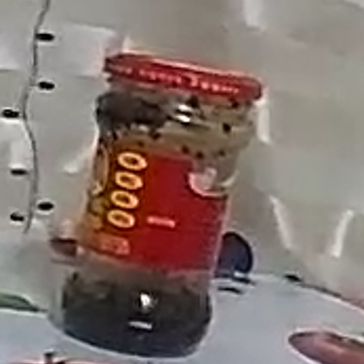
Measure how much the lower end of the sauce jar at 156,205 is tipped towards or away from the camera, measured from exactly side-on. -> Away by 10°.
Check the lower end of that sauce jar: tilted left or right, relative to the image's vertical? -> Left.
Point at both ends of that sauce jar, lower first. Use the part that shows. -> 127,351 and 184,60
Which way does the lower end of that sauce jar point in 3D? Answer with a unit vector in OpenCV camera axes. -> x=-0.19, y=0.97, z=0.15
